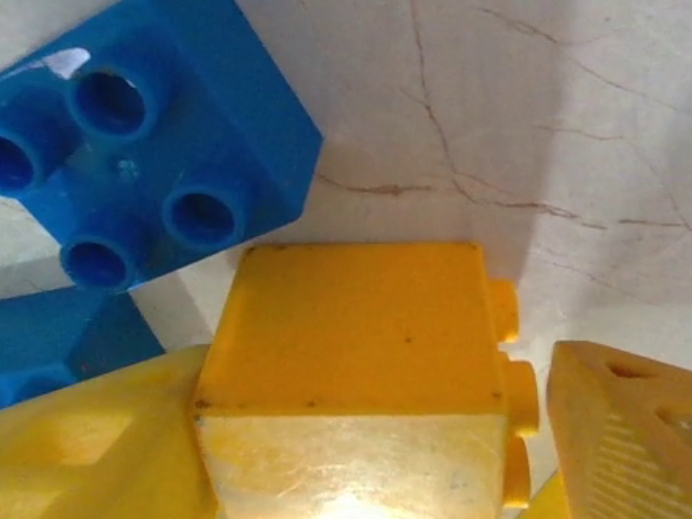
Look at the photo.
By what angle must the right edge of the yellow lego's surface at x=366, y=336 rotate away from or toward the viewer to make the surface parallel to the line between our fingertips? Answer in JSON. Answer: {"turn": "away", "degrees": 3}
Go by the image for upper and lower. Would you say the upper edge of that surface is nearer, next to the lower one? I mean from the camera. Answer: No
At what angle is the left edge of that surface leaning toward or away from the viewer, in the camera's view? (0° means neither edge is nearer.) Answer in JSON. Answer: {"direction": "away", "degrees": 6}
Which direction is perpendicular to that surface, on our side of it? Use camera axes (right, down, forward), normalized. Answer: (-0.09, -0.76, -0.64)
